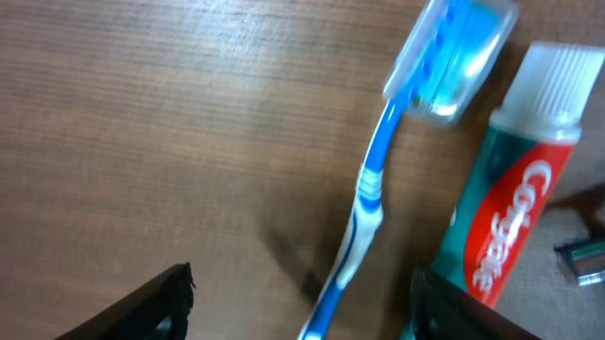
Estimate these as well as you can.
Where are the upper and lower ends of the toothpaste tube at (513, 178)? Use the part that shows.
(576, 45) and (460, 290)

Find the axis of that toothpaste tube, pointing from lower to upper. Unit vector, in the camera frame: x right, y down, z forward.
[0.14, -0.90, -0.40]

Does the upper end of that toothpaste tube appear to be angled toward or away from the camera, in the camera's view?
Toward.

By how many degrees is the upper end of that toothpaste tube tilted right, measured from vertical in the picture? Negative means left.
25

